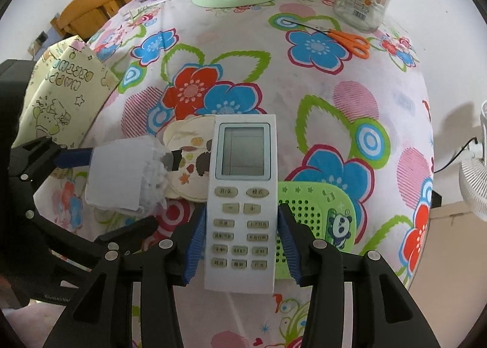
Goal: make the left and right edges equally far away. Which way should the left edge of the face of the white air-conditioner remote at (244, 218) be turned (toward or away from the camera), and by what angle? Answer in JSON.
{"turn": "toward", "degrees": 7}
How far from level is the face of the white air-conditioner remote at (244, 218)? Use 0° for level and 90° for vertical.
5 degrees
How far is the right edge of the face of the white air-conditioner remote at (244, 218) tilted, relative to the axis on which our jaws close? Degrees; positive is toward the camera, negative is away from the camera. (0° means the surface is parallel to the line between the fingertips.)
8
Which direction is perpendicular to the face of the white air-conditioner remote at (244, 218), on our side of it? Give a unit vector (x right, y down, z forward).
[-0.12, -0.31, -0.94]
